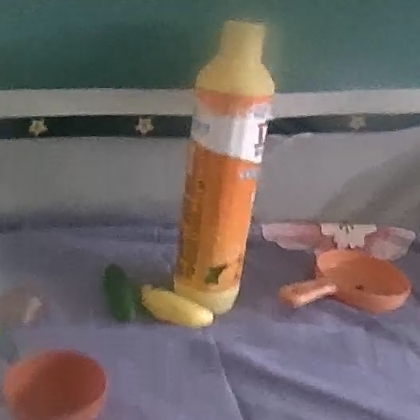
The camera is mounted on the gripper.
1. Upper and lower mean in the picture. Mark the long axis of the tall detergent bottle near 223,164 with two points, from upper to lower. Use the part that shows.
246,21 and 201,311
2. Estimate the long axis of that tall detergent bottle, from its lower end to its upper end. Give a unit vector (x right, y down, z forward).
[0.13, -0.94, -0.33]
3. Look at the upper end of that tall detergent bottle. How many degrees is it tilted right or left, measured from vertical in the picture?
right by 9°
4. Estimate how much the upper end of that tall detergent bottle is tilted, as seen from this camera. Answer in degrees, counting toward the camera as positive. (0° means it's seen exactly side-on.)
16
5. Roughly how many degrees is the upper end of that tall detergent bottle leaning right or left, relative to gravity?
right by 1°
